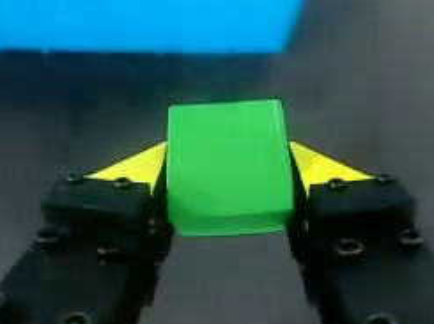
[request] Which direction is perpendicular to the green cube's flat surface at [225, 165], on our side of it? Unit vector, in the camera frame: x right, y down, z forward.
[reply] [-0.04, -0.34, -0.94]
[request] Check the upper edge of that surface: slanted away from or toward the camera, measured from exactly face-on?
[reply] away
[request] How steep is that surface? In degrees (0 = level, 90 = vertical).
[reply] 7°
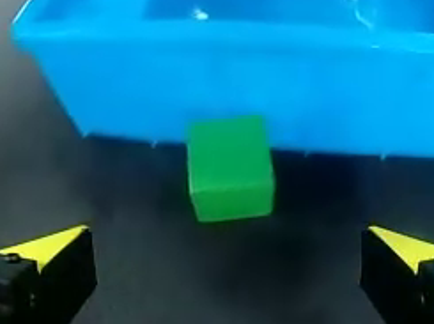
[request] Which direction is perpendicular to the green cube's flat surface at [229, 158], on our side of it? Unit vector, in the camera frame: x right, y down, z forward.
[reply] [-0.13, -0.47, -0.87]
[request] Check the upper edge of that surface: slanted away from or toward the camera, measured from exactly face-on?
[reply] away
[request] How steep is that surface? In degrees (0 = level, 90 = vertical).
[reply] 2°
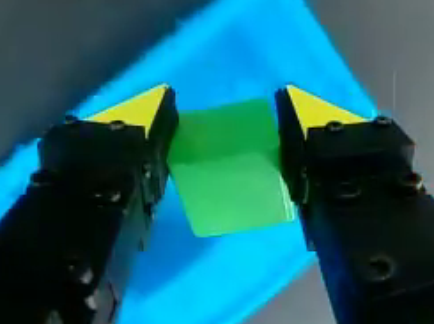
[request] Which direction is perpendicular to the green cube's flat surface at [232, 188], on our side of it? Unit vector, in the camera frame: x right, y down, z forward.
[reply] [-0.05, 0.57, -0.82]
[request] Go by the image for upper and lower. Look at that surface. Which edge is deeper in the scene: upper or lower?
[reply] the lower edge
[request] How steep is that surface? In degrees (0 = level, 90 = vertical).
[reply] 27°
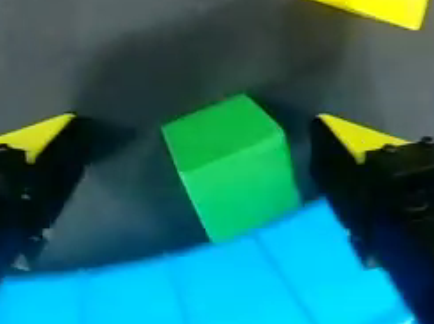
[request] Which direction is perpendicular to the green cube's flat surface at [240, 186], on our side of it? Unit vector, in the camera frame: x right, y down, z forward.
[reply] [0.24, 0.52, -0.82]
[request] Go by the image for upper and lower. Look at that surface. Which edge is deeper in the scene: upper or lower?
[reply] the lower edge
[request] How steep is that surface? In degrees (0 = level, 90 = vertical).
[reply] 1°
